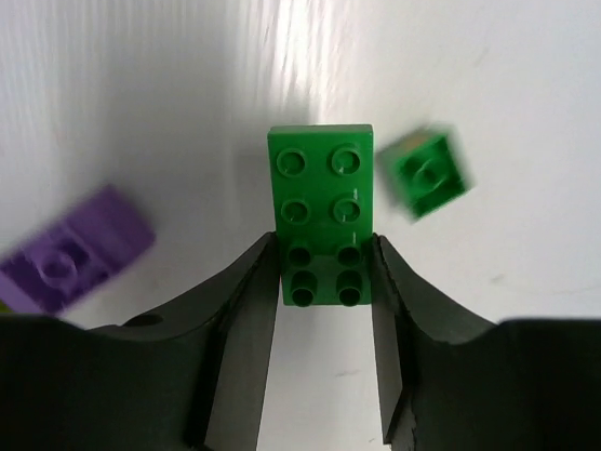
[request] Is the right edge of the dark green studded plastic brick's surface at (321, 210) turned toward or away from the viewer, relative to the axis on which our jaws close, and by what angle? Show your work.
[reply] Normal (right, down, forward): (-0.03, 0.44, -0.90)
Line between the fingertips: (0.99, 0.01, -0.10)
Result: 4 degrees away from the viewer
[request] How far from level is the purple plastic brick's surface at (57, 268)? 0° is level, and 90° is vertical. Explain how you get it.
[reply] Normal (right, down, forward): (0.12, 0.26, -0.96)
Up: (0.14, 0.33, -0.93)
Result: 4 degrees
